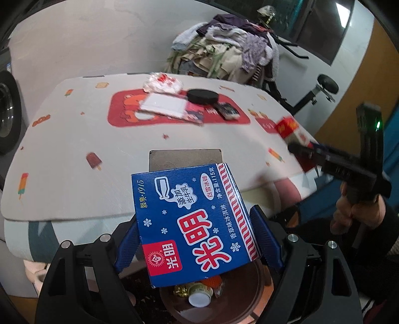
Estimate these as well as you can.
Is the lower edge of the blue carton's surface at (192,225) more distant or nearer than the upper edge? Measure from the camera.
nearer
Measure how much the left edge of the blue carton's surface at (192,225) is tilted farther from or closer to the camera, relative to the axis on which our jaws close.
10° closer to the camera
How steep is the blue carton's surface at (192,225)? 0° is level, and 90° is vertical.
7°
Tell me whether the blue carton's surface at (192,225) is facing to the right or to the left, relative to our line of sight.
to the right
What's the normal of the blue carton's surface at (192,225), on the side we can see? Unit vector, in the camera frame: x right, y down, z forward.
[0.20, -0.56, -0.81]
